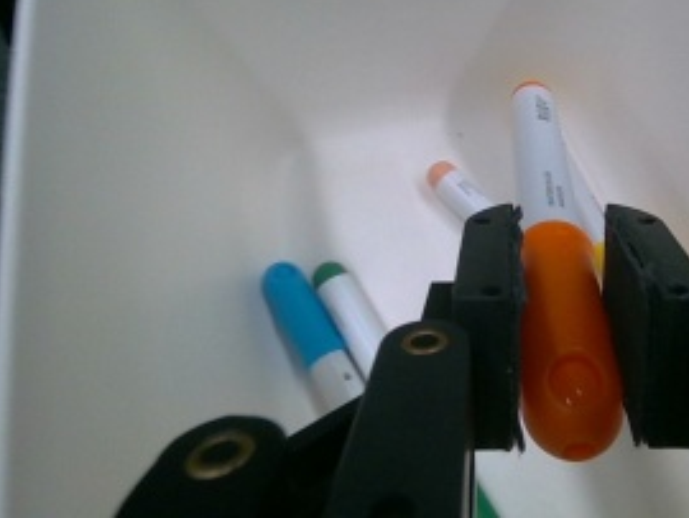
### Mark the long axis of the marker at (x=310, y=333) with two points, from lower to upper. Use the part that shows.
(x=349, y=400) and (x=272, y=266)

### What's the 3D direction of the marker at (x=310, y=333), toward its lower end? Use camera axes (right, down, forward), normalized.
(0.47, 0.76, -0.45)

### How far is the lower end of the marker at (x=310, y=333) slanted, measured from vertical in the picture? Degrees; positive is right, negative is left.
30

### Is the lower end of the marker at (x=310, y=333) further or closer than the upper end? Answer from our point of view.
closer

